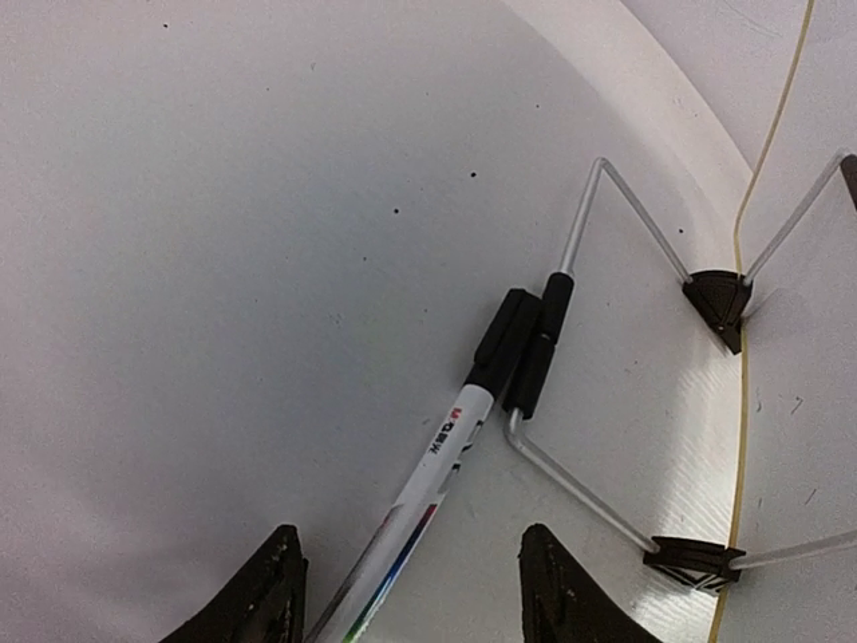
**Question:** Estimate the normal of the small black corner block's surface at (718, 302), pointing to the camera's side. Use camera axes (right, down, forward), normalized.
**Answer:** (-0.51, 0.73, -0.45)

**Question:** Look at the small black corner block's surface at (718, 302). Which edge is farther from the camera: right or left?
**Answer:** the left edge

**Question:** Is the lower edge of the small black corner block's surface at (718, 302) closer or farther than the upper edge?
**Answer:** farther

